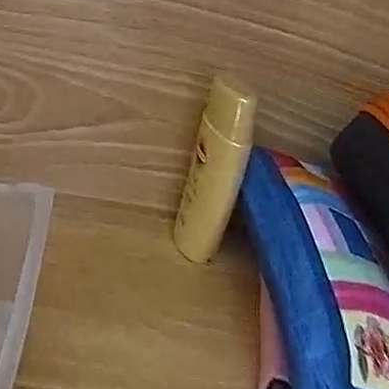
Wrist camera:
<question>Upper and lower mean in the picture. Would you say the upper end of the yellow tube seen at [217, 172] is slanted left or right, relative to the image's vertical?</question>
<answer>Right.</answer>
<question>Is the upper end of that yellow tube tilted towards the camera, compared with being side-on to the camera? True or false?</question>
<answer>True.</answer>
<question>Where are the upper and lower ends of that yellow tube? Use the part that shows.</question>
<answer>[237, 81] and [190, 262]</answer>
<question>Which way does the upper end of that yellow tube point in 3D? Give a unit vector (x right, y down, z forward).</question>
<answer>x=0.27, y=-0.85, z=-0.46</answer>
